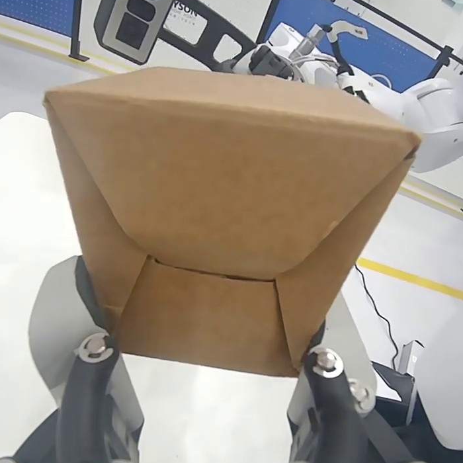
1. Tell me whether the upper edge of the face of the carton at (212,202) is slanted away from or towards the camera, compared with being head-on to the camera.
Towards the camera.
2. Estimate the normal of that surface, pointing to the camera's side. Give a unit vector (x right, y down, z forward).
[-0.06, 0.51, -0.86]
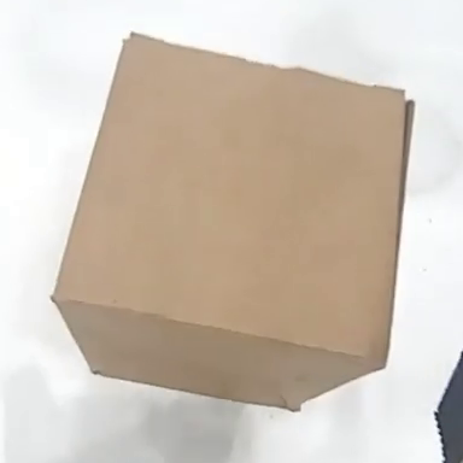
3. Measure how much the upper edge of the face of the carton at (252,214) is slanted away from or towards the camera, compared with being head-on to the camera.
Away from the camera by 25°.
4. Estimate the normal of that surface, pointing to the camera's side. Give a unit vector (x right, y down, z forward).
[0.12, -0.39, -0.91]
